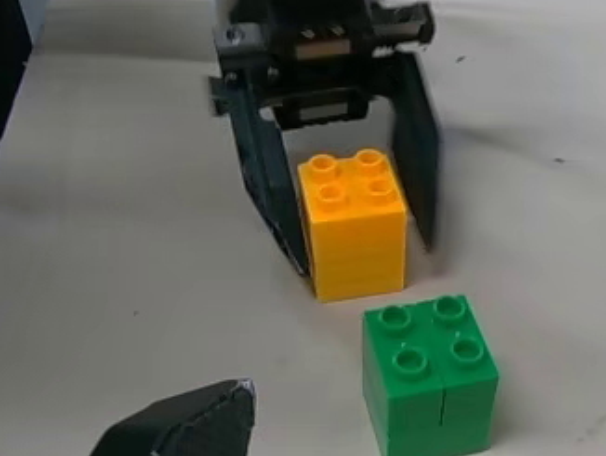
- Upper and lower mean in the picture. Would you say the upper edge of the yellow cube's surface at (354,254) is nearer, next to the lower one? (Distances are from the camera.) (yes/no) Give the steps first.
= Normal (right, down, forward): [0.16, 0.60, -0.79]
Result: Yes
